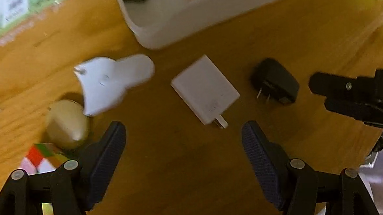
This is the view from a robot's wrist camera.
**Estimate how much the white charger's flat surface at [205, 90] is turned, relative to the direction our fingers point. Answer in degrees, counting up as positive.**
32

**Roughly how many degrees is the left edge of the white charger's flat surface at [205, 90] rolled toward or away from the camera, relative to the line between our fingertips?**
6 degrees toward

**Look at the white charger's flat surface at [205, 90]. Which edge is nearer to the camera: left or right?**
left

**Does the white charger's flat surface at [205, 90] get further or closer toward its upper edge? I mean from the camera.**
further

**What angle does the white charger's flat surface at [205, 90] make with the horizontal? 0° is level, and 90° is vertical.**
1 degree

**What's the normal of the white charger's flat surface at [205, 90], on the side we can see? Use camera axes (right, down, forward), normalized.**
x=0.16, y=-0.12, z=-0.98

